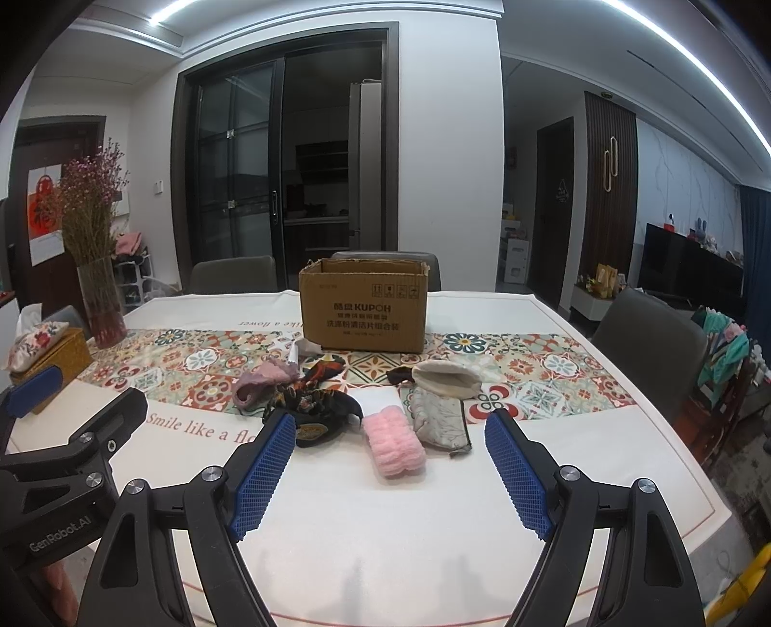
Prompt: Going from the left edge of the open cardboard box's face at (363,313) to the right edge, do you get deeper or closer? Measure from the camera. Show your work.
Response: Normal (right, down, forward): (-0.10, 0.36, -0.93)
Result: closer

